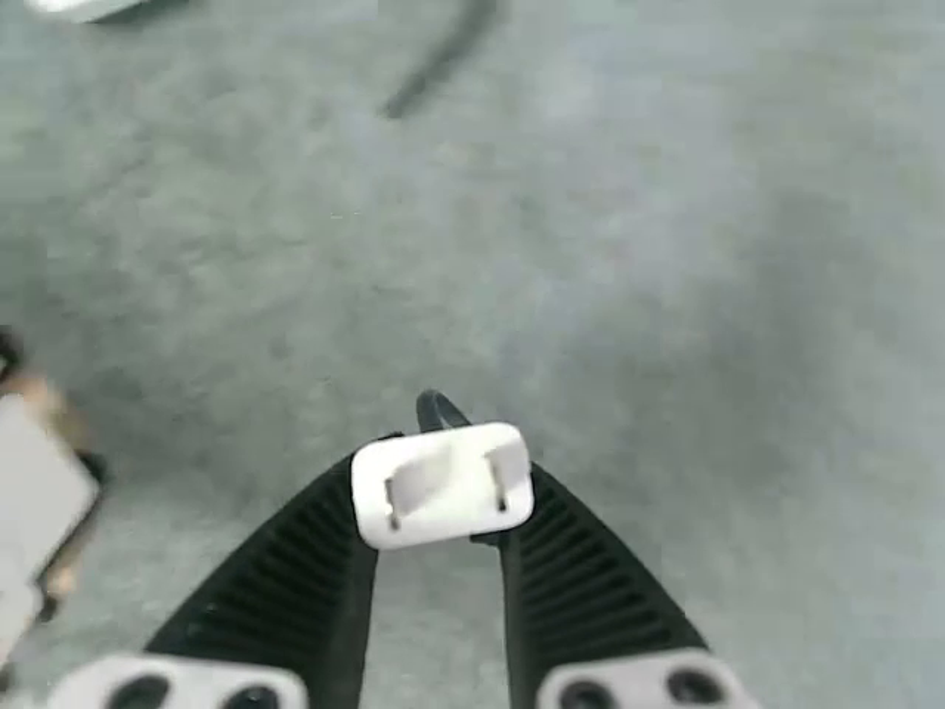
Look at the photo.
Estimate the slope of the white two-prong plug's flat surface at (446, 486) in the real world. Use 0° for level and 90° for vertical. 28 degrees.
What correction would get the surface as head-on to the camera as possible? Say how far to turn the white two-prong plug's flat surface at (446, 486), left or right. Turn it left by 3 degrees.
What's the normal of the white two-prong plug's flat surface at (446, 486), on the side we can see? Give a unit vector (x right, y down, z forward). [0.08, -0.09, -0.99]
